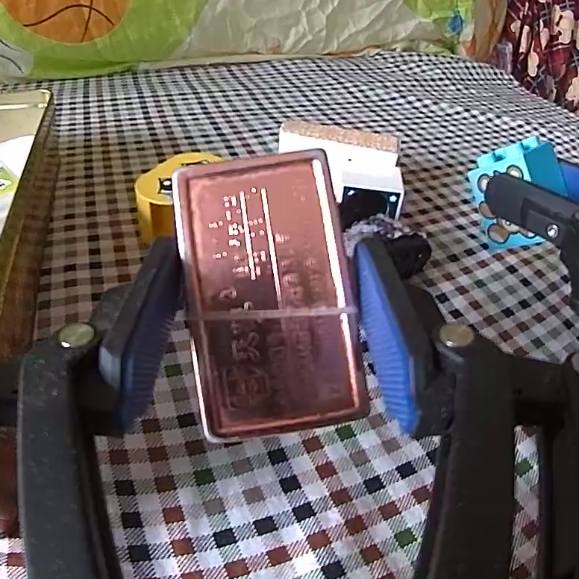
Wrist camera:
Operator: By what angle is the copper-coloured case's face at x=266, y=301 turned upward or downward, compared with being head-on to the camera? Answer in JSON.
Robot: {"direction": "up", "degrees": 1}
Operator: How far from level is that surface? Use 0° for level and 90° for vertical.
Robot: 43 degrees
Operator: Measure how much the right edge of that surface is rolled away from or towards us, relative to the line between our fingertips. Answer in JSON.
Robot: {"direction": "none", "degrees": 0}
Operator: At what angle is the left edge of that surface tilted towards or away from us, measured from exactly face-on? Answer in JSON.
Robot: {"direction": "towards", "degrees": 1}
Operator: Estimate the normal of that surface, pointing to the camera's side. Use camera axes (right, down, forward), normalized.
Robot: [0.06, -0.05, -1.00]
